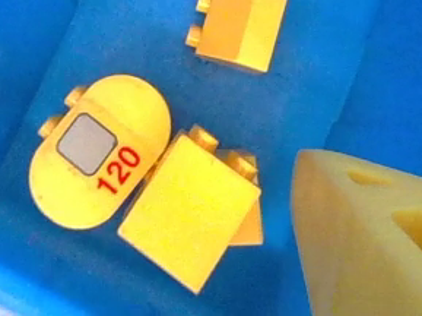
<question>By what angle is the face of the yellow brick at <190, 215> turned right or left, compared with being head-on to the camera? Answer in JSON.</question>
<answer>{"direction": "none", "degrees": 0}</answer>
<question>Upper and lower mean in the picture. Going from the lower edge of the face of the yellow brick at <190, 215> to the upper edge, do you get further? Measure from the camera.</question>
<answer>nope</answer>
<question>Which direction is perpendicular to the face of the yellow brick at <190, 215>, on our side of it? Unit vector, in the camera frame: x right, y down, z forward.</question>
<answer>x=0.04, y=0.09, z=-0.99</answer>
